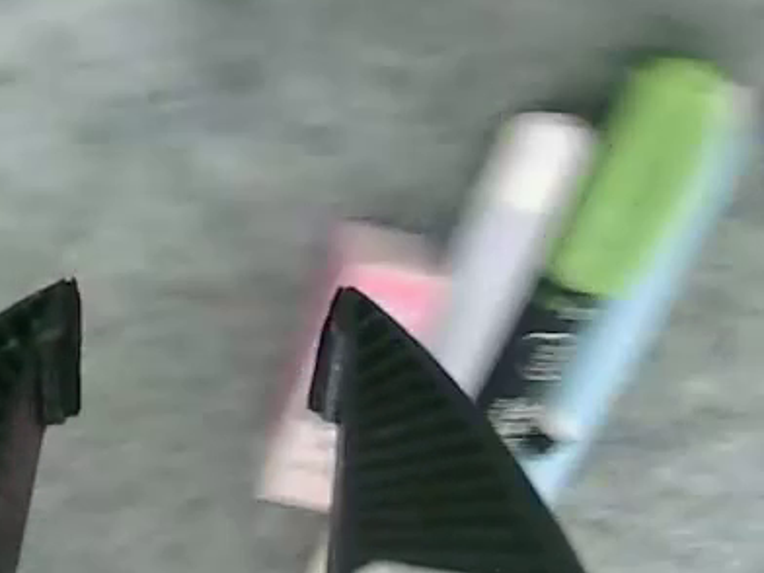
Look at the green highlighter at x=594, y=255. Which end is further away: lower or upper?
The lower end

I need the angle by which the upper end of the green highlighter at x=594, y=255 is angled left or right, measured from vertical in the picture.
Right by 30 deg

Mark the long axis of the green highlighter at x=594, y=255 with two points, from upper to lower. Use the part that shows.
x=704, y=62 and x=491, y=435

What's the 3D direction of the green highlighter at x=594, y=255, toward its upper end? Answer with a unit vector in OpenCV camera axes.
(0.34, -0.78, -0.52)

